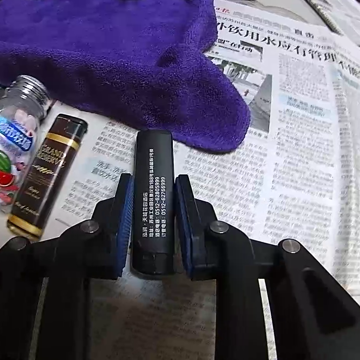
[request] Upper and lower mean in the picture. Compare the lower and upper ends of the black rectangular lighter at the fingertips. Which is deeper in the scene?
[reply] Upper.
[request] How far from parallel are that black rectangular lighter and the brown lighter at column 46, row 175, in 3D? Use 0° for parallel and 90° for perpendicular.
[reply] 16°.
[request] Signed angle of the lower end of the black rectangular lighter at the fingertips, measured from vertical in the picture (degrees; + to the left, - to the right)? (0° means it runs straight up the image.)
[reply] 0
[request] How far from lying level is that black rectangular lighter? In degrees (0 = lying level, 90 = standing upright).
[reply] 0°.
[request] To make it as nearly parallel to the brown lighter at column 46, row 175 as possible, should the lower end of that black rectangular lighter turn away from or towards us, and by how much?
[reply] Turn it 1° away from us.
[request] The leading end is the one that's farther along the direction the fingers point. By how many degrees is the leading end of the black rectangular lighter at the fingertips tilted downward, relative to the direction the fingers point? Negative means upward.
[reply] -42
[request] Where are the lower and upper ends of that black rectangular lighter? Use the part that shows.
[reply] column 154, row 275 and column 153, row 130
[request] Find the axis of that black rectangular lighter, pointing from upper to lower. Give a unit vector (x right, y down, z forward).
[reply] x=0.05, y=0.95, z=-0.32
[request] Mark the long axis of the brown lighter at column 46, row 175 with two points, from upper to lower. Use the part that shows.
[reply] column 75, row 115 and column 21, row 237
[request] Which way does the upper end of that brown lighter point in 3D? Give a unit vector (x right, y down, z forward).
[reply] x=0.22, y=-0.92, z=0.33
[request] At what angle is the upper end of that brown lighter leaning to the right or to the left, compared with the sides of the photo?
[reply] 24° right.
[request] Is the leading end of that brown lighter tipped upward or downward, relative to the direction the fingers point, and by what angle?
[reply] 43° up.
